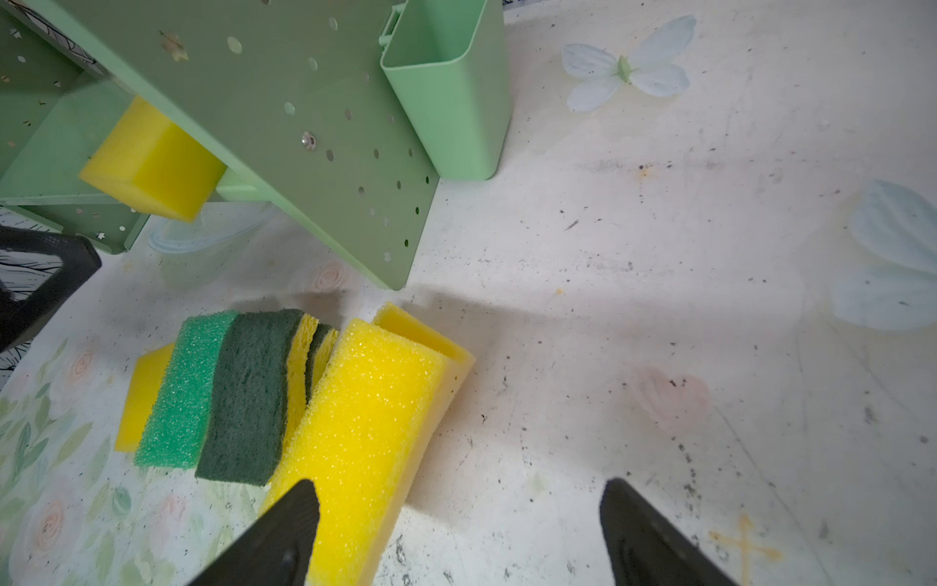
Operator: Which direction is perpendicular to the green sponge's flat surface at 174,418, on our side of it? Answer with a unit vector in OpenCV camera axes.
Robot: x=-0.30, y=-0.46, z=-0.84
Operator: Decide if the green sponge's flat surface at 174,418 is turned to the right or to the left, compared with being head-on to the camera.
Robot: to the left
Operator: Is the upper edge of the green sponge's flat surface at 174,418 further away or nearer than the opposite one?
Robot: further away
